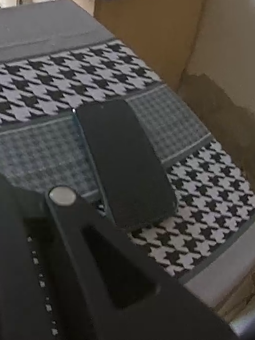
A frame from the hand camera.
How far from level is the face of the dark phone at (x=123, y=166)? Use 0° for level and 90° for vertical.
1 deg
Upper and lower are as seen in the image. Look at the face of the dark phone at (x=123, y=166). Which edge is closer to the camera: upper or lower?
the lower edge
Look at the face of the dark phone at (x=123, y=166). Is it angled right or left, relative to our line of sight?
right
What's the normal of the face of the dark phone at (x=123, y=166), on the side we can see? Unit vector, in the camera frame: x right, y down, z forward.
x=0.33, y=-0.56, z=-0.76
